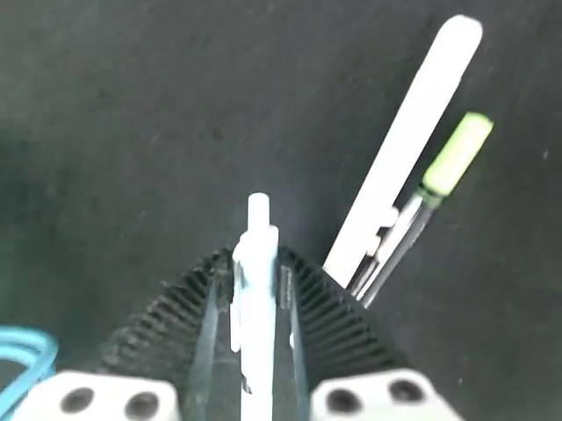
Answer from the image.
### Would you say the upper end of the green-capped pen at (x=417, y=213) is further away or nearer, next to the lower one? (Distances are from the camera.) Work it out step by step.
Ends: upper (x=484, y=116); lower (x=357, y=301)
Axis, lower to upper (right, down, forward): [0.36, -0.78, -0.51]
Result: nearer

